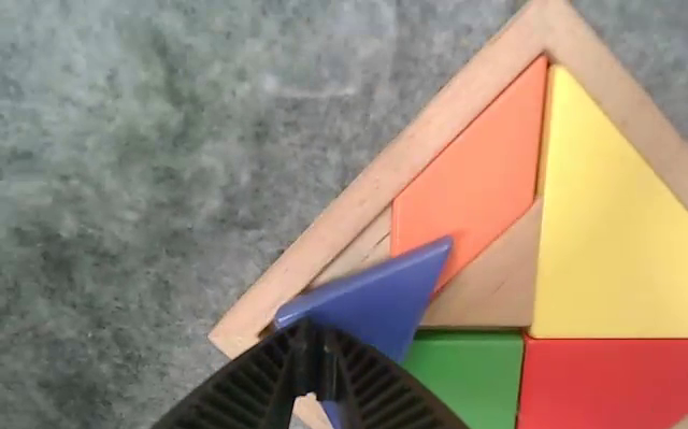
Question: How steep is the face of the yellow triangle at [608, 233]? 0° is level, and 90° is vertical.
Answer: 2 degrees

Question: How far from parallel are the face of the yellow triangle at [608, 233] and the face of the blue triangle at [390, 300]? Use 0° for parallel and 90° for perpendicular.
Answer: 10 degrees

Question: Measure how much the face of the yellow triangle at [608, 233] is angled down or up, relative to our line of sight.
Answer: down by 13 degrees

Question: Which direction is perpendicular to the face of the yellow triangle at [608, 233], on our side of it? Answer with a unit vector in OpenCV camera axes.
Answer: (-0.04, 0.16, -0.99)

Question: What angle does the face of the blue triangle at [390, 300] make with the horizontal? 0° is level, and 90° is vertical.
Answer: 10 degrees

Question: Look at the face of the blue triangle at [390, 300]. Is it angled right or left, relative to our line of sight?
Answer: right

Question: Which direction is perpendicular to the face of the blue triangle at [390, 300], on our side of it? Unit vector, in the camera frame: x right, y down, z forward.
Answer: (0.08, 0.05, -1.00)

